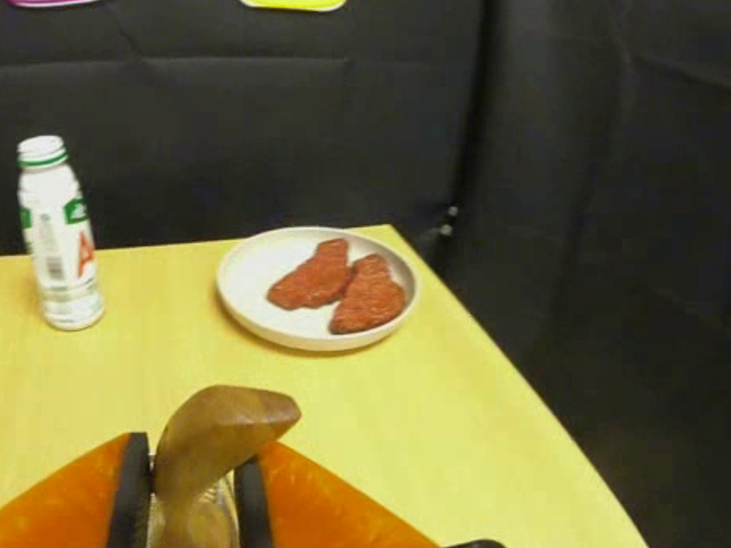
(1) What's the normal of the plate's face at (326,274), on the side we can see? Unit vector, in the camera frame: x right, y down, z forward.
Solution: (-0.08, -0.81, -0.58)
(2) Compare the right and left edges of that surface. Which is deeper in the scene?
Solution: The left edge.
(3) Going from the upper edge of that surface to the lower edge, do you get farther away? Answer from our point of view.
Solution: No.
